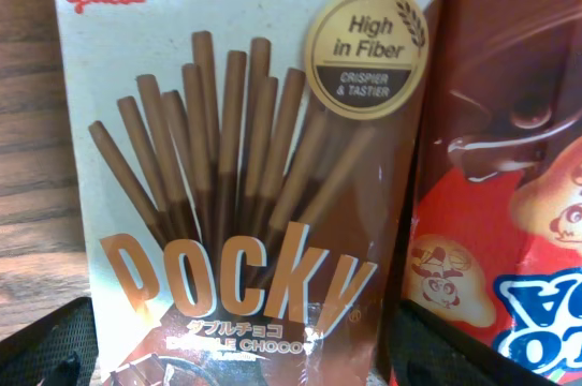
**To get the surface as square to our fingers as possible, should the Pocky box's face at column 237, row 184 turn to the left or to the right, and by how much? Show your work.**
Normal (right, down, forward): (0.12, 0.26, -0.96)
Fingers: (-0.12, -0.44, 0.89)
Result: Turn it to the right by 1 degree.

